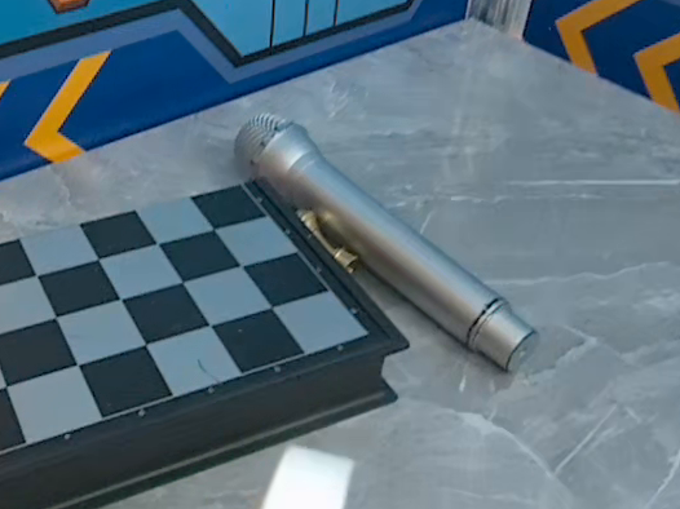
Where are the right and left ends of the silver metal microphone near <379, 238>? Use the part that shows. <524, 356> and <242, 126>
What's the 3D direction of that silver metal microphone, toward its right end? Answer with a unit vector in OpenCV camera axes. [0.68, 0.56, -0.48]
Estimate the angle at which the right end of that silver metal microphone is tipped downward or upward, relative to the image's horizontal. 39° down
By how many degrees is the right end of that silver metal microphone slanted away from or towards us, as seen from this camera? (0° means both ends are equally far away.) 28° towards
